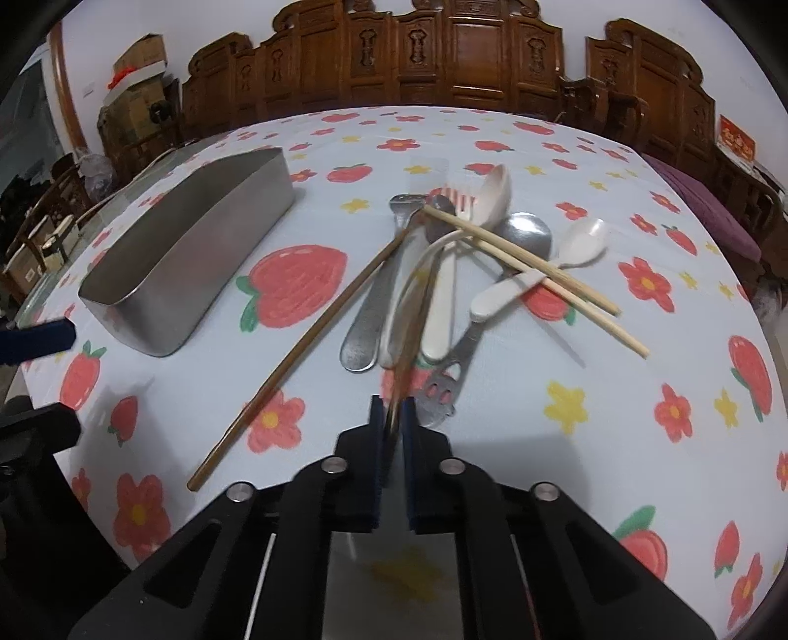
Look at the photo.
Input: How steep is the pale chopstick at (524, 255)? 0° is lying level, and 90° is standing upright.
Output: 14°.
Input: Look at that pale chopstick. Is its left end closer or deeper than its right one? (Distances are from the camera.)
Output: Deeper.
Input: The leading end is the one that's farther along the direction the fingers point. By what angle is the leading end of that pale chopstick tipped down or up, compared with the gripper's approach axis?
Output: 21° up.
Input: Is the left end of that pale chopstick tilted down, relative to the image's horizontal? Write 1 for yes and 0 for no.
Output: 0
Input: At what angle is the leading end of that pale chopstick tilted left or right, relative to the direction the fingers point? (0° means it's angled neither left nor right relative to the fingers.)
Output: 25° left.
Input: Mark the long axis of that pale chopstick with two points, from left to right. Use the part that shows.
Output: (422, 207) and (619, 314)
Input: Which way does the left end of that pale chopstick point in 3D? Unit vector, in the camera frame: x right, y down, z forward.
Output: [-0.41, -0.51, 0.76]
